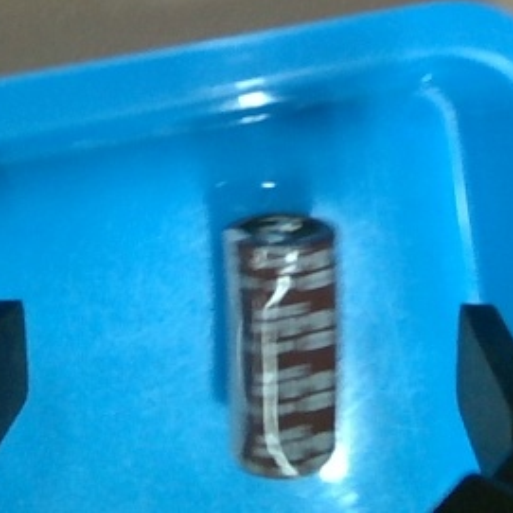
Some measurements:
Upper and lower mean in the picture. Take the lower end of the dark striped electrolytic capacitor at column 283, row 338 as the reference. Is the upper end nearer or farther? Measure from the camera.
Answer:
Nearer
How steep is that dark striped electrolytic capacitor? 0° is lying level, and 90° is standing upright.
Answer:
0 deg
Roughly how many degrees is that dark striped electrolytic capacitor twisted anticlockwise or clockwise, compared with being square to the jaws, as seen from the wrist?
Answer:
1 deg anticlockwise
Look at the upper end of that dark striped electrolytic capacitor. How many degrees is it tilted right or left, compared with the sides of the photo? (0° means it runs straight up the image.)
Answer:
2 deg left
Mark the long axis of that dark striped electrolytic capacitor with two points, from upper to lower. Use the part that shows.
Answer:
column 278, row 212 and column 289, row 478
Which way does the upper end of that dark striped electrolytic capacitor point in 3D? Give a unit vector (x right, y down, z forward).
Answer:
[-0.05, -0.94, -0.34]
